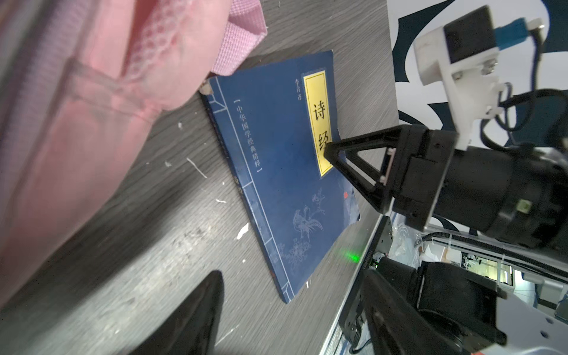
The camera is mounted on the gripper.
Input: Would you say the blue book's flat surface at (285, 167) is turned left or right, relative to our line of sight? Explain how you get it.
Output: Normal (right, down, forward): [0.68, 0.14, -0.72]
Result: right
